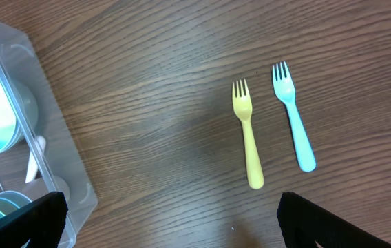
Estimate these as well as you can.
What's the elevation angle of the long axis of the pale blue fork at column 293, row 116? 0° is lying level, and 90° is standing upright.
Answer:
1 deg
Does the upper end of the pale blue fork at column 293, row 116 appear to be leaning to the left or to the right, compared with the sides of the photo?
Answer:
left
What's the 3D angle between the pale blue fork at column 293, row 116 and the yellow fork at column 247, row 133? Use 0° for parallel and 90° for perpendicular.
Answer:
8 deg
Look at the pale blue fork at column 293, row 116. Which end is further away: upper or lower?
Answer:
lower
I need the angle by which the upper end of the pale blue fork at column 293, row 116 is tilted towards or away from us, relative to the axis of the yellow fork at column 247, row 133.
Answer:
towards by 3 deg
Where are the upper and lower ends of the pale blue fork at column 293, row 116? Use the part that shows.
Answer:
column 276, row 64 and column 311, row 171
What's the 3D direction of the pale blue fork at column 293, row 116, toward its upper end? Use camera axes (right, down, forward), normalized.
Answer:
[-0.34, -0.93, -0.13]
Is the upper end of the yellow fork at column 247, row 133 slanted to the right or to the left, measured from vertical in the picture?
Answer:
left
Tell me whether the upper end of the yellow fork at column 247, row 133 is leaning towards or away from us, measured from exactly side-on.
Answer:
towards
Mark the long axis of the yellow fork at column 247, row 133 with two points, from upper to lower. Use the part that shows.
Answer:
column 238, row 80 and column 257, row 189
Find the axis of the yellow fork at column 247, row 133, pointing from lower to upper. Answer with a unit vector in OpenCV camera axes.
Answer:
[-0.20, -0.97, -0.13]
